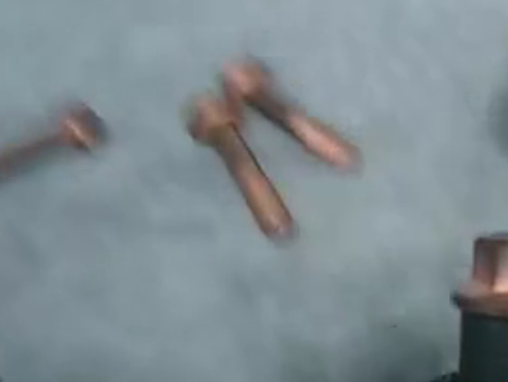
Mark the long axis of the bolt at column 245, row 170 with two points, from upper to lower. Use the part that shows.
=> column 200, row 99 and column 287, row 237
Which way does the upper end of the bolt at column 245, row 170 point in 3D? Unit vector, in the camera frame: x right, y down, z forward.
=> [-0.32, -0.56, 0.76]
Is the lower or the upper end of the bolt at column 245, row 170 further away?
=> The upper end
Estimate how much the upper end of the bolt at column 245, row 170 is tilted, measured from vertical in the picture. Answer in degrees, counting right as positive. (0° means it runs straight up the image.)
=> -32
